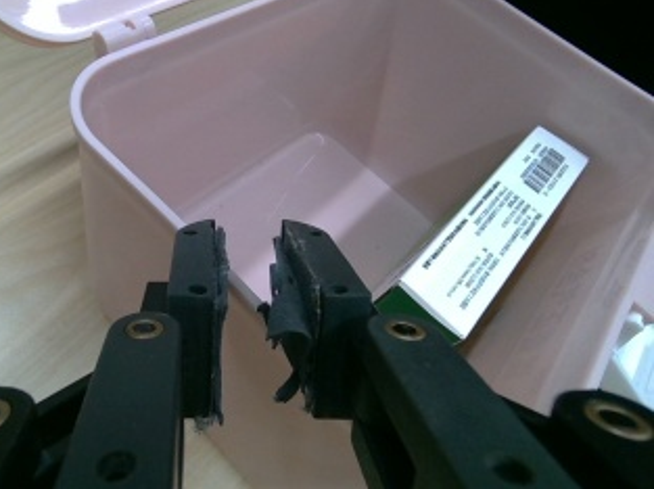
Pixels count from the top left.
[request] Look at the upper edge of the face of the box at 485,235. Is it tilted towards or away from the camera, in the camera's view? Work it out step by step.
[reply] Normal (right, down, forward): [0.38, -0.52, -0.76]
Result: away
